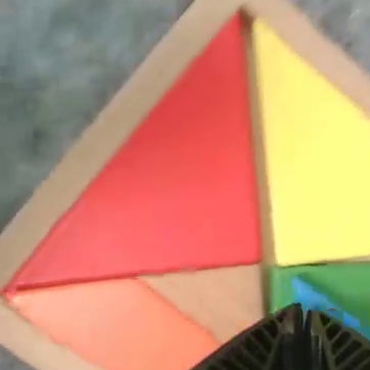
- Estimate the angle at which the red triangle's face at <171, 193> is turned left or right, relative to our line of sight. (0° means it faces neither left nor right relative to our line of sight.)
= 10 deg left
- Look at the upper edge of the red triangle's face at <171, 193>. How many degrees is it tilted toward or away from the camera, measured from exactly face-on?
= 5 deg away
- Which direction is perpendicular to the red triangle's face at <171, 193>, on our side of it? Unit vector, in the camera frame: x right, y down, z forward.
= x=-0.15, y=-0.11, z=-0.98
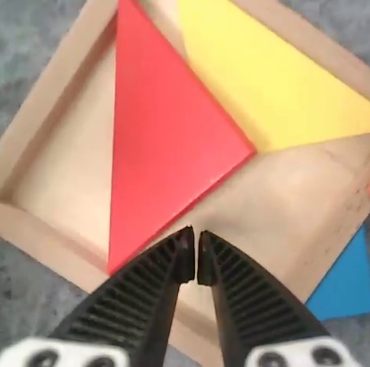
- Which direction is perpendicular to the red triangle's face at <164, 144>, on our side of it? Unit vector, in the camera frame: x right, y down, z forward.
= x=-0.16, y=0.12, z=-0.98
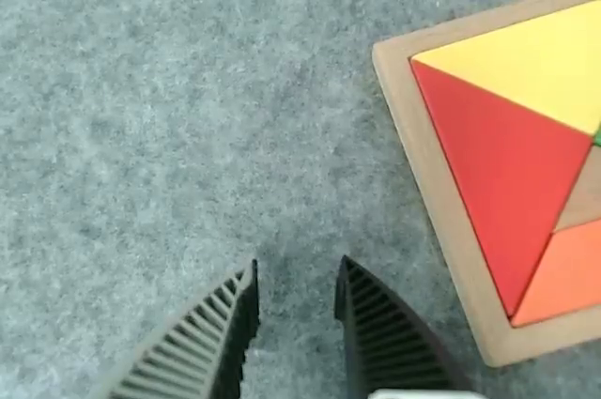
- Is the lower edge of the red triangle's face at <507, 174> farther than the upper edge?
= no
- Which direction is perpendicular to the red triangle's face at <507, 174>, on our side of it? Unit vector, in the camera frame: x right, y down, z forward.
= x=-0.01, y=-0.18, z=-0.98
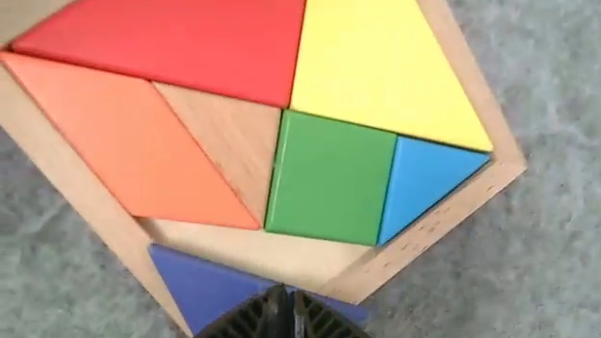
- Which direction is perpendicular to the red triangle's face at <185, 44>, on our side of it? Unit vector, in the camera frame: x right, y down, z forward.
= x=0.26, y=-0.03, z=-0.96
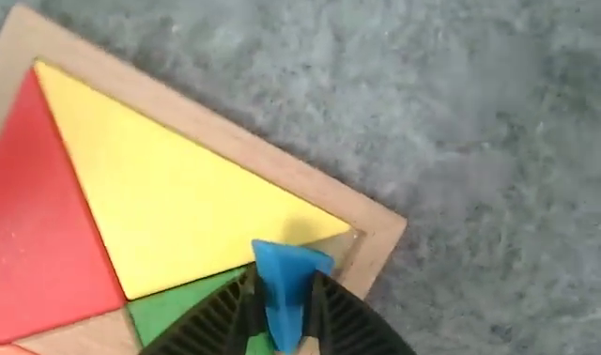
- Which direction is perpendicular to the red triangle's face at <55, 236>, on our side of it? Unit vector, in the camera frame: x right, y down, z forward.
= x=0.07, y=0.06, z=-1.00
